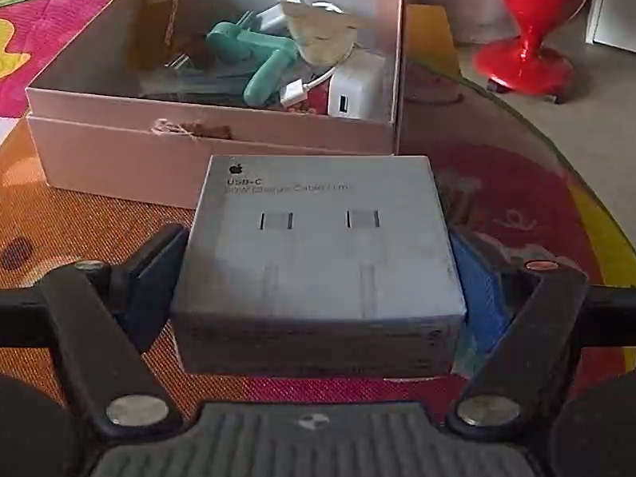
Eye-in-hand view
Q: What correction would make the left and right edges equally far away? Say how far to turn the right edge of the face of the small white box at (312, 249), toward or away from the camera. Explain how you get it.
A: Normal (right, down, forward): x=-0.03, y=-0.67, z=-0.74
Result: Turn it 2 deg away from the camera.
